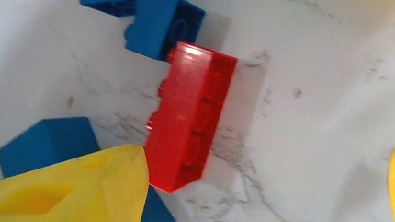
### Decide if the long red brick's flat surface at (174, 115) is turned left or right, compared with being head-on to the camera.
left

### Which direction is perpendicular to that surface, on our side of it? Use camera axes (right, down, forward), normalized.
[-0.42, 0.03, -0.91]

